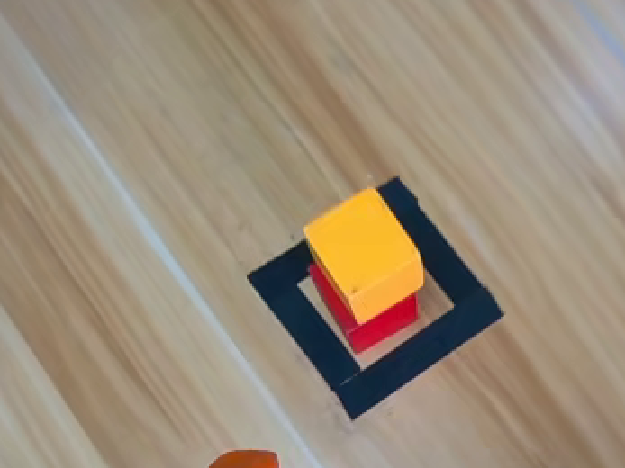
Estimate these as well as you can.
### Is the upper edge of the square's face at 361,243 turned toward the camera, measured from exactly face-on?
no

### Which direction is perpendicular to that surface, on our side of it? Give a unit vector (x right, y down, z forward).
x=-0.16, y=-0.40, z=-0.90

